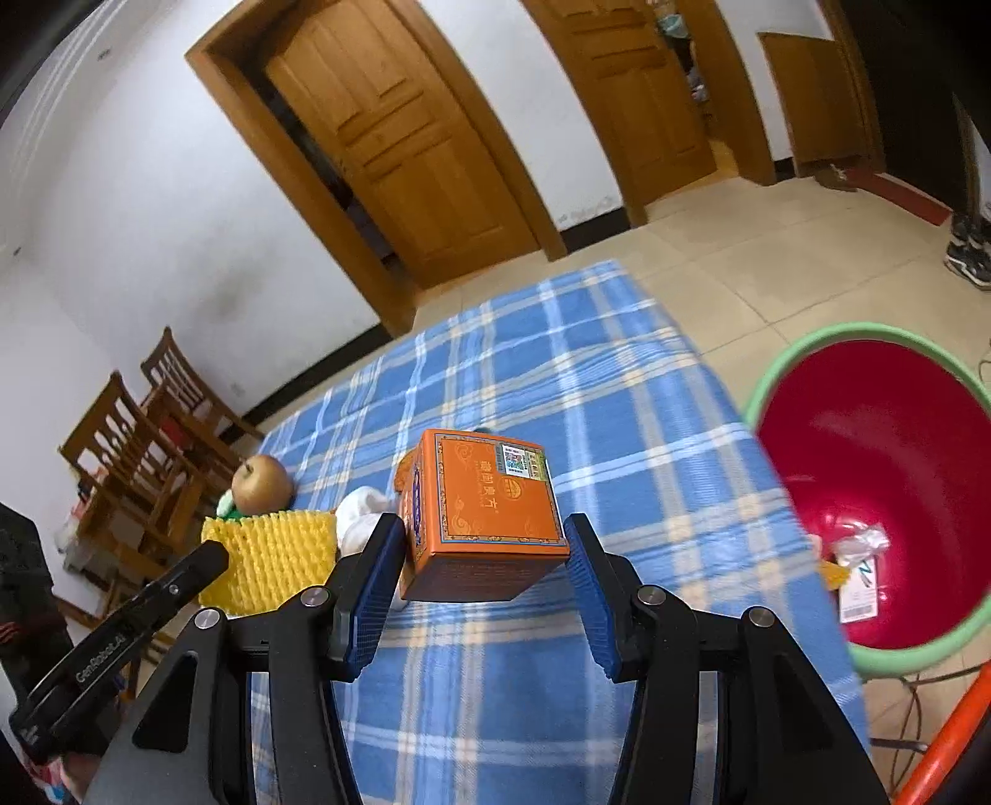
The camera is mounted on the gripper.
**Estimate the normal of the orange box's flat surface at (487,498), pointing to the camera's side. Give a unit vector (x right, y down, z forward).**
[0.28, -0.71, -0.65]

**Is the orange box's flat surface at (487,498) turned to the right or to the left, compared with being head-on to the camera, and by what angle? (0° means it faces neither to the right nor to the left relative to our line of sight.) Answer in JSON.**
{"direction": "right", "degrees": 18}

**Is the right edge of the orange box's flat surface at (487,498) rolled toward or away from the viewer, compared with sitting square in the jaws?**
Away.

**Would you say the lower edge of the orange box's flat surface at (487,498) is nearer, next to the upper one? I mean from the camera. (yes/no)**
Yes.

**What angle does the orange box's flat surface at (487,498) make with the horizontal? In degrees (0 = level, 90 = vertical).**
43 deg.

